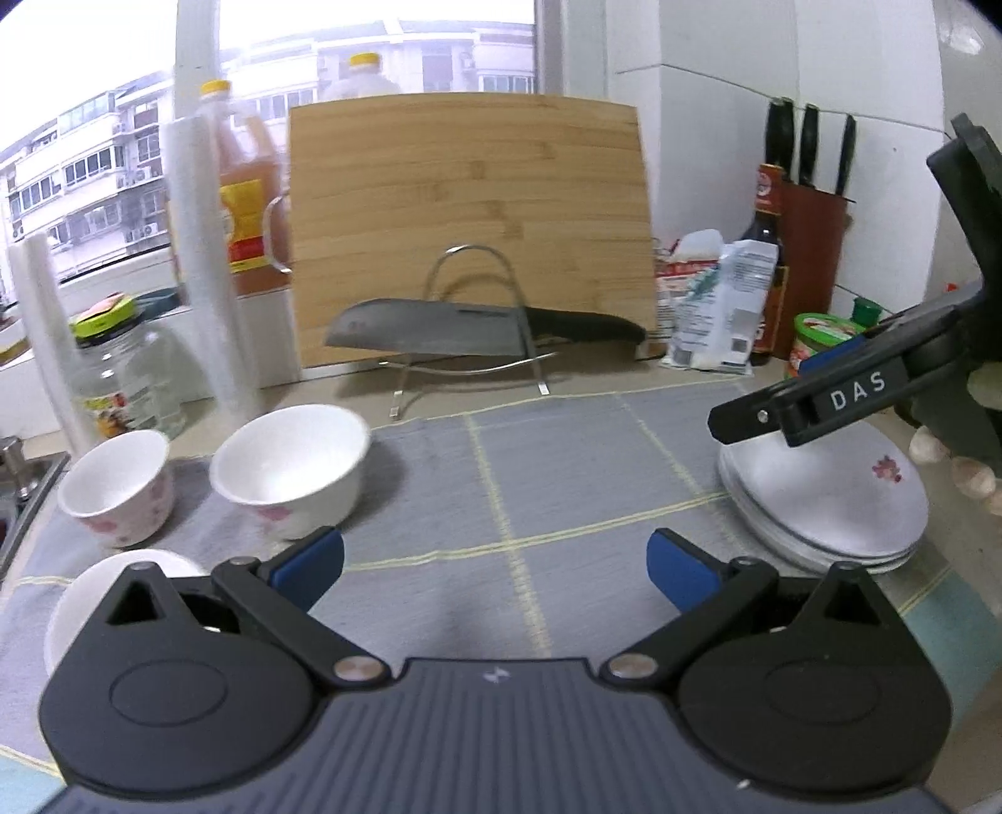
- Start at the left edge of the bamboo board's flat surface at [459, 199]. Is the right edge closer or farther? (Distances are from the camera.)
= farther
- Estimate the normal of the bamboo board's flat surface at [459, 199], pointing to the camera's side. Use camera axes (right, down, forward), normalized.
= [0.24, 0.18, -0.95]
